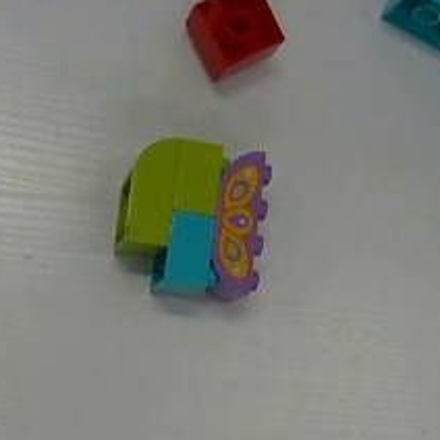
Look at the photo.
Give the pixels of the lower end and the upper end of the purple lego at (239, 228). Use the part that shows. (231, 302) and (247, 151)
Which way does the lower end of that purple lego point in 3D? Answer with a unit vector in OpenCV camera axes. (-0.09, 0.96, -0.25)
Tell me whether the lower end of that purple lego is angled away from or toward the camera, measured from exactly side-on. toward
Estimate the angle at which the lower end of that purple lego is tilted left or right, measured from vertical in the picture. 6° left
